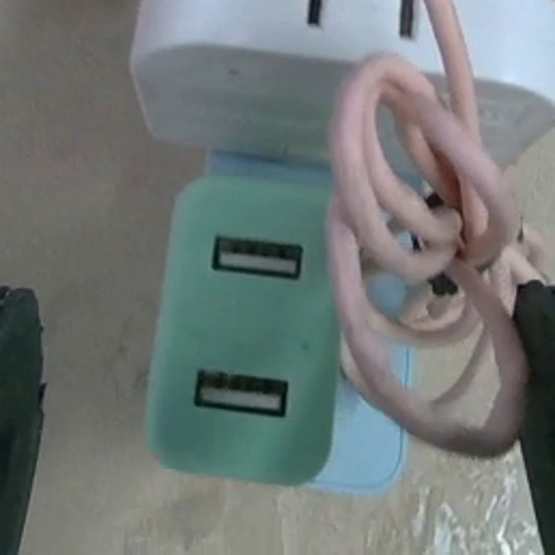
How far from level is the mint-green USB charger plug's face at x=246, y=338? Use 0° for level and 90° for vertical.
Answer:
3°
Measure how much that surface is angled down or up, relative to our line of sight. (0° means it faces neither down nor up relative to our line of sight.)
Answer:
6° down
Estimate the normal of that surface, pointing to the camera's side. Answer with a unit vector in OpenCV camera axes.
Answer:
x=0.01, y=0.04, z=-1.00
